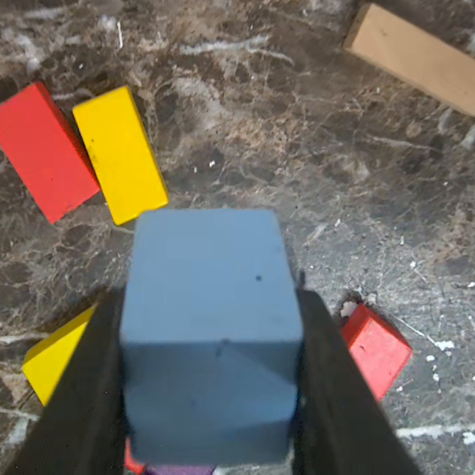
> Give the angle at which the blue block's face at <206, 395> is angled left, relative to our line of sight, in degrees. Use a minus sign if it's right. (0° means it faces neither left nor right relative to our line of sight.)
-1
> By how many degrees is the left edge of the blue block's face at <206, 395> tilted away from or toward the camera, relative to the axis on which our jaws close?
1° toward the camera
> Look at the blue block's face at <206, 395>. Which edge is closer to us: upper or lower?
the upper edge
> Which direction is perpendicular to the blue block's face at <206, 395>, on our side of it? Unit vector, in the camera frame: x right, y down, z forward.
[0.06, 0.55, -0.84]
